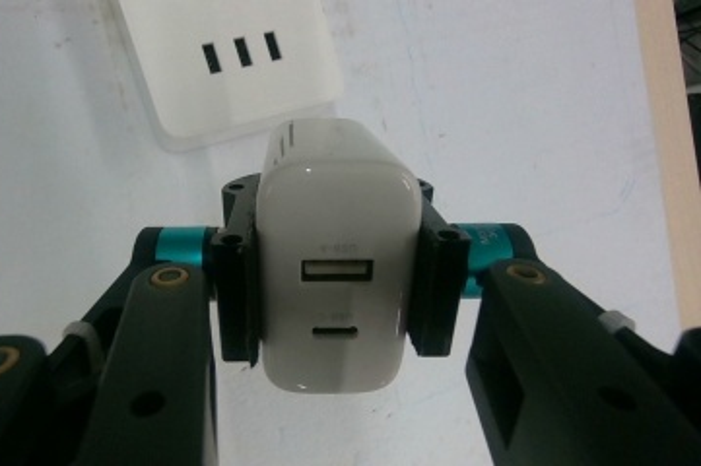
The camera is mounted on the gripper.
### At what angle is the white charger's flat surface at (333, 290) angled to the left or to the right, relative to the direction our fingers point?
0 degrees

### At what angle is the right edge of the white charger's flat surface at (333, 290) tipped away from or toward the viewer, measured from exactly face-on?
6 degrees away from the viewer

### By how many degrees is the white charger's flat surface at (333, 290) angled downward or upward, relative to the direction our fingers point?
4 degrees downward

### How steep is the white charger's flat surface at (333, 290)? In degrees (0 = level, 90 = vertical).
29 degrees

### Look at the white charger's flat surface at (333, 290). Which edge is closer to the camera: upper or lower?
the upper edge

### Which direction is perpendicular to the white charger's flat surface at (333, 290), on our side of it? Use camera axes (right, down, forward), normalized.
[0.13, 0.37, -0.92]

